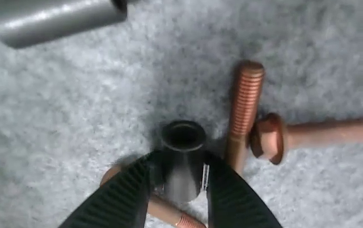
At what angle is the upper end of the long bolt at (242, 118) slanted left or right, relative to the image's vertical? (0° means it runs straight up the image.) right by 10°
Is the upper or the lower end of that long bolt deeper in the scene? lower
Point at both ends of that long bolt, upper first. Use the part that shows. (252, 61) and (231, 173)
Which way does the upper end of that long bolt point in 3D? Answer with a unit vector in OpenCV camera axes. x=0.03, y=-0.85, z=-0.53
